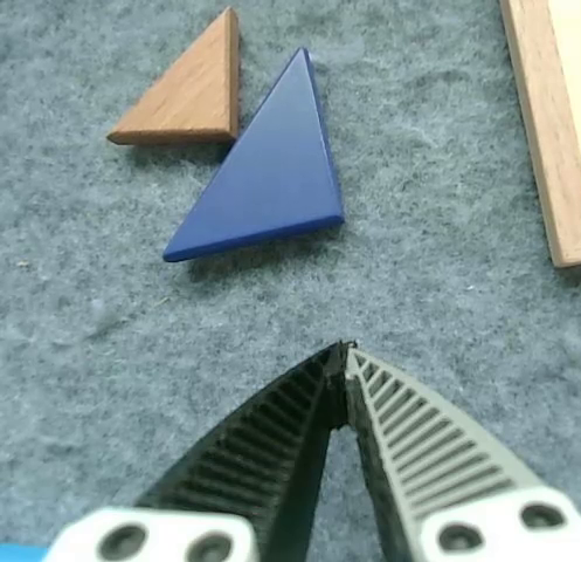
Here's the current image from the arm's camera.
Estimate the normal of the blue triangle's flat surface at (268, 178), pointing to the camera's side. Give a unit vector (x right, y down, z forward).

x=-0.24, y=-0.13, z=-0.96

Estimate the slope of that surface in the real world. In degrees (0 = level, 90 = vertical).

3°

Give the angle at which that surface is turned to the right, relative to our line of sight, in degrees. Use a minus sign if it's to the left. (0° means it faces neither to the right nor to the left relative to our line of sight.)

-17

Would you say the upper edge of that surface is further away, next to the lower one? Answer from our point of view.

Yep

